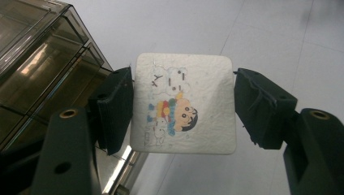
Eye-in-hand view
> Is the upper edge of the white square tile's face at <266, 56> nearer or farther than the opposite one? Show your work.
Normal (right, down, forward): (-0.04, -0.45, -0.89)
Result: Farther
